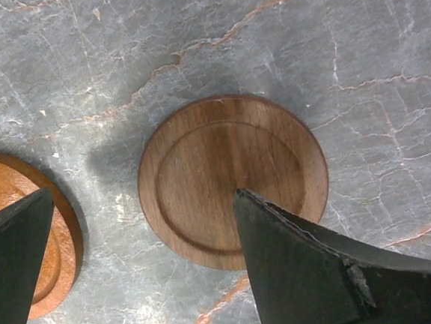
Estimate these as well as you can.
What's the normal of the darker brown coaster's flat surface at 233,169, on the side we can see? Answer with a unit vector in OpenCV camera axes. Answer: (-0.01, 0.32, -0.95)
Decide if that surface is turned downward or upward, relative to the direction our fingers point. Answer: Up.
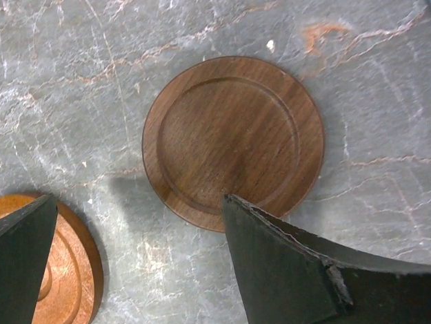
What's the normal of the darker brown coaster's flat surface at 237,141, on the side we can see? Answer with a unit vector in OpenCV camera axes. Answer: (-0.13, 0.07, -0.99)
